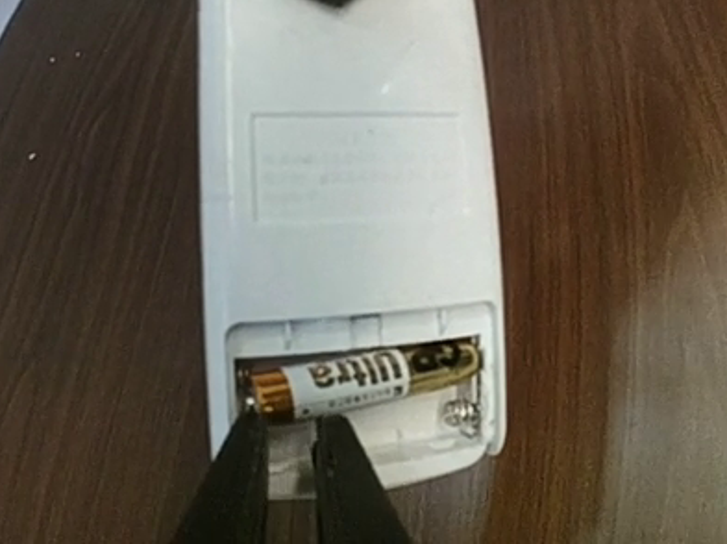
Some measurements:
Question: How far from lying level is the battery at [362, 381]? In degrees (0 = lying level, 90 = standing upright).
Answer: 40 degrees

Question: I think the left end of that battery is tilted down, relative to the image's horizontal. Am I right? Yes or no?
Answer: yes

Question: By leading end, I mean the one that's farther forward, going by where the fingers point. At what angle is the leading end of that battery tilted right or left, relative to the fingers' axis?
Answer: right by 72 degrees

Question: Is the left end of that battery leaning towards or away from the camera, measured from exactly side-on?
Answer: towards the camera

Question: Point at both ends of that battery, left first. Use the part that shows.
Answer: [242, 401] and [480, 354]

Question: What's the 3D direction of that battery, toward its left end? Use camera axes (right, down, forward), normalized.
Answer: x=-0.90, y=0.11, z=-0.42

